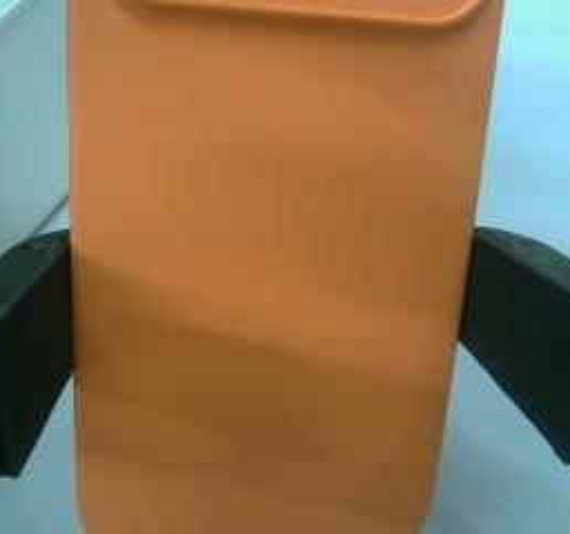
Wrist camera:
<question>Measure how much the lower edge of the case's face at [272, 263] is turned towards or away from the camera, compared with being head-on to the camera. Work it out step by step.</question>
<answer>Normal (right, down, forward): [0.07, 0.07, -0.99]
Result: 4° away</answer>
